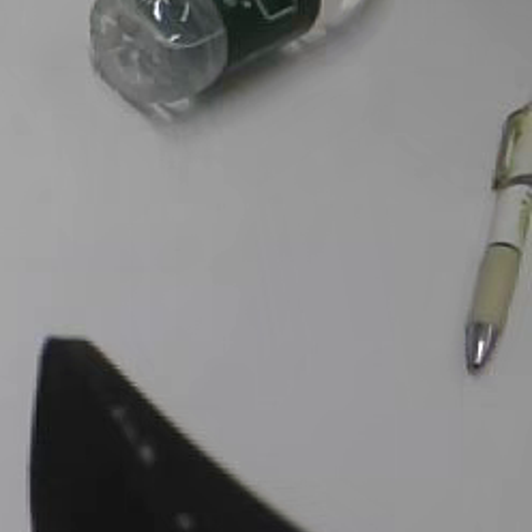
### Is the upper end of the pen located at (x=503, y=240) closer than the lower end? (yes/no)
No.

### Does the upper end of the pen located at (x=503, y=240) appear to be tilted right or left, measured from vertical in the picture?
Right.

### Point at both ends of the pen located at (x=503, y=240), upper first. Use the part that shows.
(x=526, y=105) and (x=481, y=374)

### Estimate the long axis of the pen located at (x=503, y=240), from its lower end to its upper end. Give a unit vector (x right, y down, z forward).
[0.25, -0.75, 0.61]

